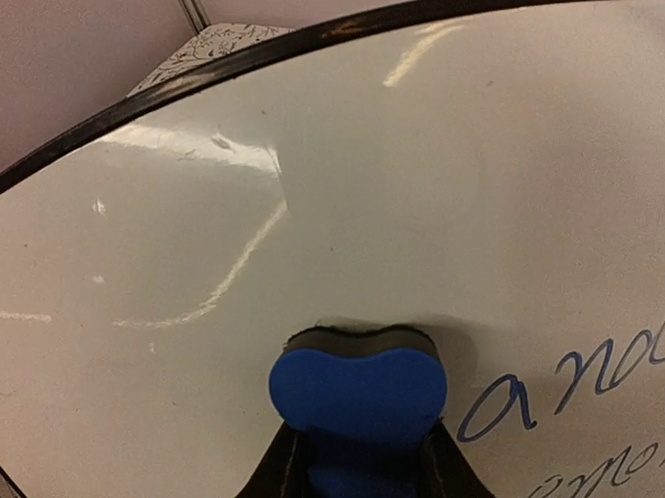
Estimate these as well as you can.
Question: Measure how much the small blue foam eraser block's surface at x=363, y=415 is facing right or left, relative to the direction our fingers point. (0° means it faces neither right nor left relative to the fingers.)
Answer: Left by 4 degrees

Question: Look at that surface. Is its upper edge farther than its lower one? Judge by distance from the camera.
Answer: No

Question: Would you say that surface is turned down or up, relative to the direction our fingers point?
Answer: Up

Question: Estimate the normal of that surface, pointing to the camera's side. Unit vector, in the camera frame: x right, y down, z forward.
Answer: [-0.14, 0.13, -0.98]

